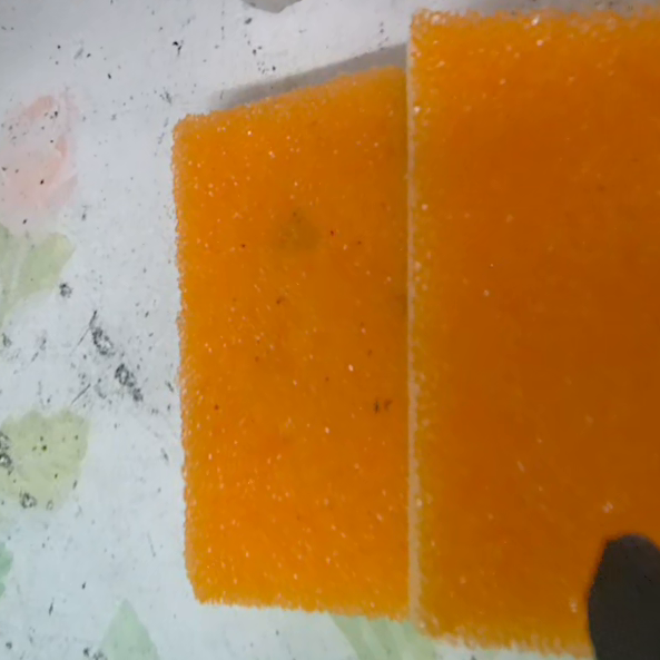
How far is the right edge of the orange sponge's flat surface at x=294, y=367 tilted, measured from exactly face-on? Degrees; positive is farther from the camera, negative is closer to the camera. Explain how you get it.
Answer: Normal (right, down, forward): [-0.39, -0.04, -0.92]
Result: -26
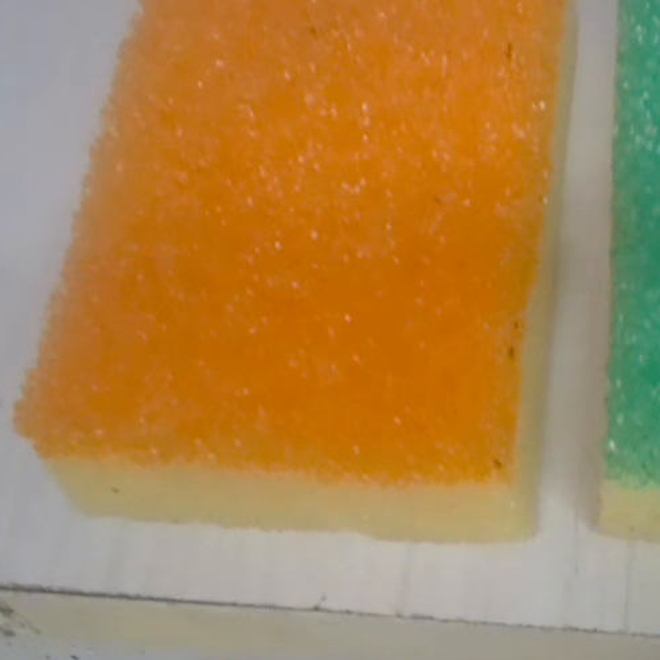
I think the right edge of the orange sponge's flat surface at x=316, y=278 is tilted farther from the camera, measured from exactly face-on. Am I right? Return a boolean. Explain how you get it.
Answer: Normal (right, down, forward): [-0.22, -0.65, -0.73]
Result: false
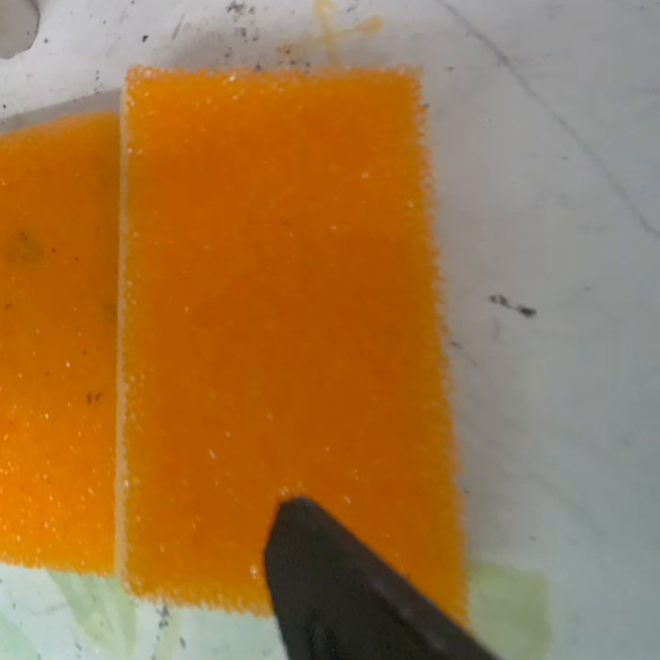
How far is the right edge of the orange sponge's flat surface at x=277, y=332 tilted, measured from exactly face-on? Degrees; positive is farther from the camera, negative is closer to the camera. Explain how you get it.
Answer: Normal (right, down, forward): [0.28, -0.02, -0.96]
Result: 12
